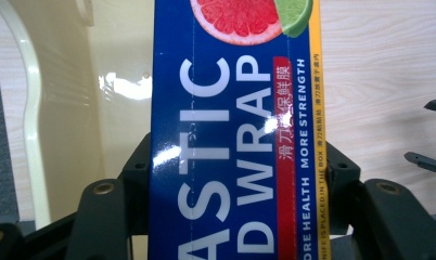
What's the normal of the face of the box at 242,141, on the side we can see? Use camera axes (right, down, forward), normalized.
(0.08, -0.07, -0.99)
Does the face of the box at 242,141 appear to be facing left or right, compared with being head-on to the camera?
Right.
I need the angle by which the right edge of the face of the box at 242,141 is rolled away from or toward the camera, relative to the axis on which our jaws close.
Away from the camera by 2 deg.
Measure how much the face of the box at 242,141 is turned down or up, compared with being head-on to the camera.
Up by 1 deg.
